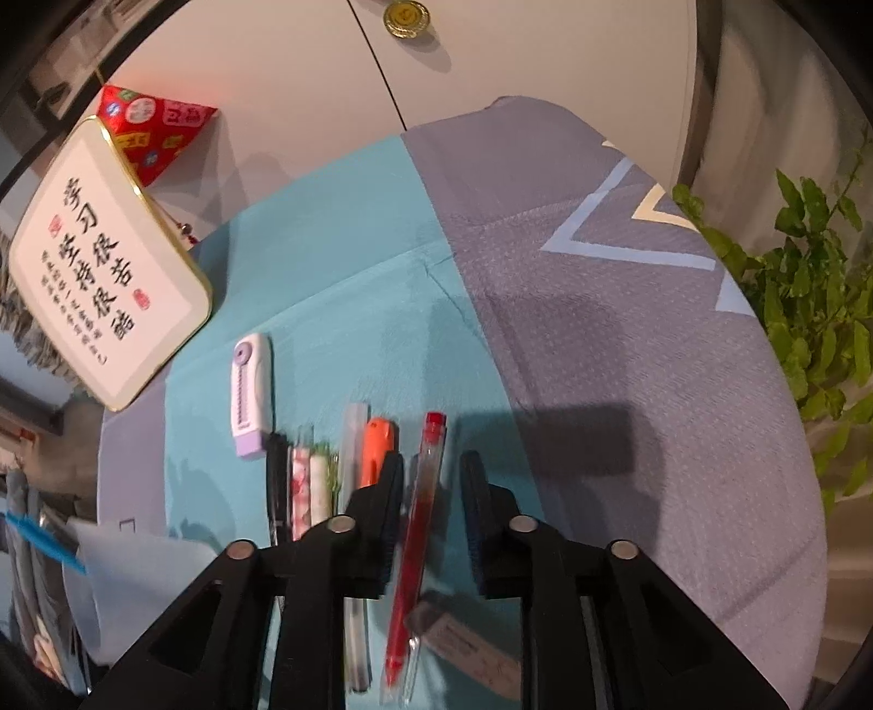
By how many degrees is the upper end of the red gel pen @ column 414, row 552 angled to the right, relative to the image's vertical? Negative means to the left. 11
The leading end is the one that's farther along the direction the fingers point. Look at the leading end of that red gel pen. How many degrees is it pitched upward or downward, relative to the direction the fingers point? up by 53°
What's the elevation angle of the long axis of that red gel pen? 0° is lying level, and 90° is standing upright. 1°
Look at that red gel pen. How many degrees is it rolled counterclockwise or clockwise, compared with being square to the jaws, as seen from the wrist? CW by 12°
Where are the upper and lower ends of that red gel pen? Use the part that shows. column 439, row 412 and column 388, row 687
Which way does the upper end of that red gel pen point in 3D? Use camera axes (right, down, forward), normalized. [0.17, -0.89, 0.41]
